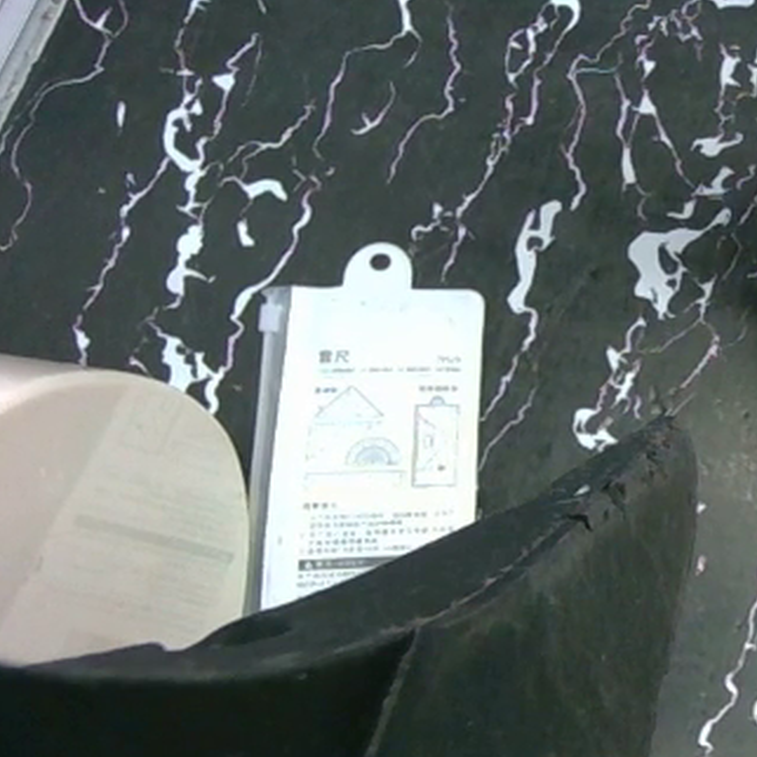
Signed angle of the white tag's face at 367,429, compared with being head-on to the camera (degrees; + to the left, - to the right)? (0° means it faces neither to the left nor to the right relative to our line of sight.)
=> 15
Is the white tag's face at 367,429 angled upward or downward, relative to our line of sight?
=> Upward
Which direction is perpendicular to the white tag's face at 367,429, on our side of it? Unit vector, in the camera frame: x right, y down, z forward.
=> x=-0.24, y=-0.21, z=-0.95
